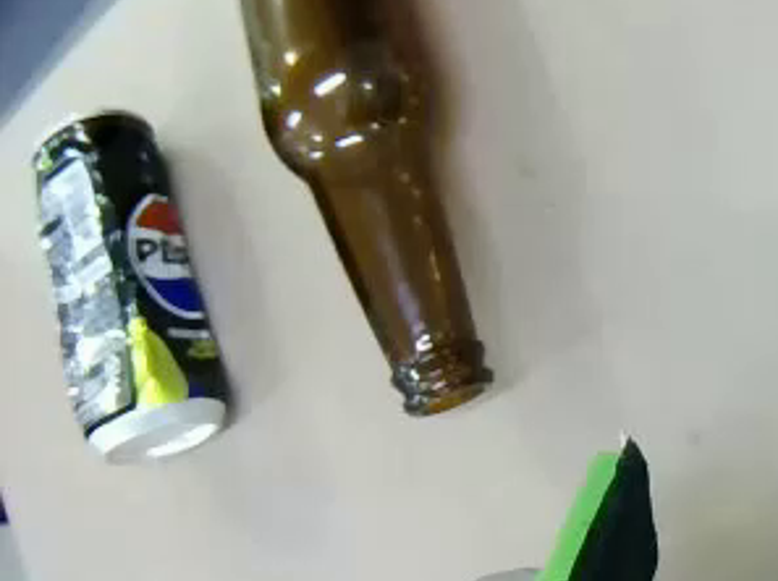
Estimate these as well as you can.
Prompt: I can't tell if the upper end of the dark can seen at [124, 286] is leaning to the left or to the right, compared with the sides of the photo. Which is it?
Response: To the left

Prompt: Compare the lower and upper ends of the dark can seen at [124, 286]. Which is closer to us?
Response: The lower end

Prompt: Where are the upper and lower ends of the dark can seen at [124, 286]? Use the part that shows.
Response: [91, 115] and [170, 454]

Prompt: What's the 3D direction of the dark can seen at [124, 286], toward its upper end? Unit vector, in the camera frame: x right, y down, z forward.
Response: (-0.33, -0.89, 0.31)

